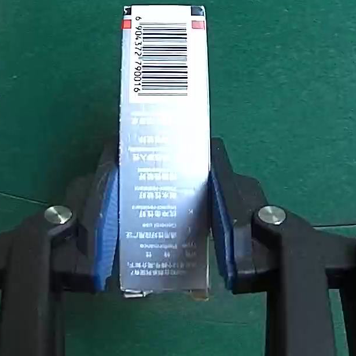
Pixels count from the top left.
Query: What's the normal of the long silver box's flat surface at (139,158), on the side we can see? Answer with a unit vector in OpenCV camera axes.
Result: [0.06, 0.08, -1.00]
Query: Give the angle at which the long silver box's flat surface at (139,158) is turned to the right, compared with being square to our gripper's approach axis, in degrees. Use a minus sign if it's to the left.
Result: 1
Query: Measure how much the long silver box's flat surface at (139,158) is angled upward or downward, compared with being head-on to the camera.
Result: 1 degree downward.
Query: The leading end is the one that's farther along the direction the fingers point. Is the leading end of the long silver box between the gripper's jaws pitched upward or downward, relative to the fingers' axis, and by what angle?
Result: 60 degrees upward.
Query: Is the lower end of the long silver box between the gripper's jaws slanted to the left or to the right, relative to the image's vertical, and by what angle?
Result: 2 degrees to the left.
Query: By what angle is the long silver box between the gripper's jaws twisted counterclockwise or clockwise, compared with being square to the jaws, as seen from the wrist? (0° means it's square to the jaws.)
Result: 2 degrees clockwise.
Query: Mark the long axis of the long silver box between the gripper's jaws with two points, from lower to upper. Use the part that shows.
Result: (162,297) and (170,5)
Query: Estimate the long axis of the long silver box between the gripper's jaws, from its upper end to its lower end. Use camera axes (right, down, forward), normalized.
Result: [-0.02, 1.00, 0.08]
